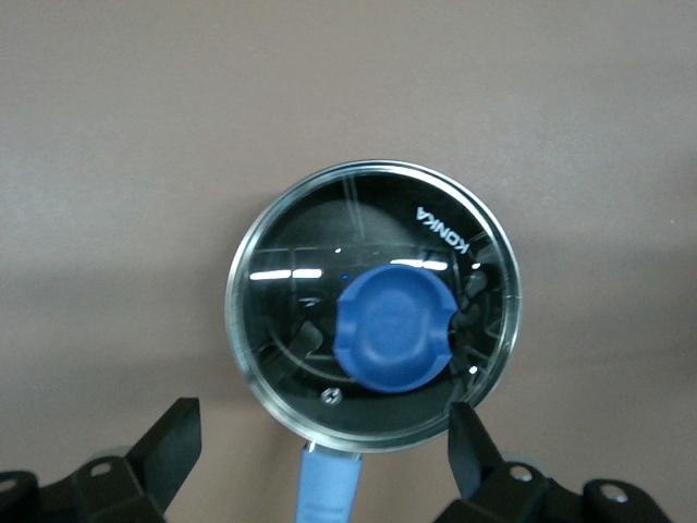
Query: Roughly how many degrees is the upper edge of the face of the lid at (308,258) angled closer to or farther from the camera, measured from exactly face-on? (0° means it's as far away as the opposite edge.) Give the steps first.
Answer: Normal (right, down, forward): (0.09, 0.04, -1.00)
Result: 2° closer to the camera
